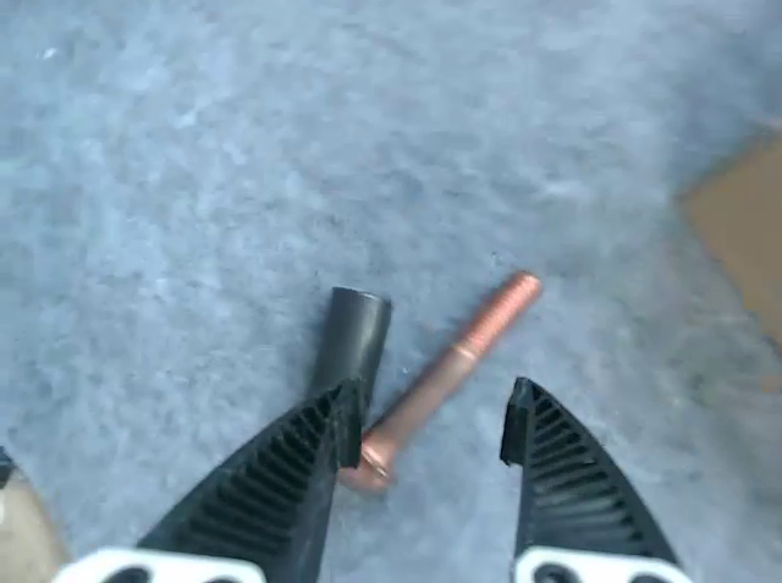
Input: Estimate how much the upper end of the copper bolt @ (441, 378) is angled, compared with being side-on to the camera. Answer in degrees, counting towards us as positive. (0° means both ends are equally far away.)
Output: -5
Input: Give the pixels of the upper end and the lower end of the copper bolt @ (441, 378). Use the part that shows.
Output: (534, 274) and (345, 486)
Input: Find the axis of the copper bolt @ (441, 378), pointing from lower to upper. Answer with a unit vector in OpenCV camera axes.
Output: (0.68, -0.72, 0.13)
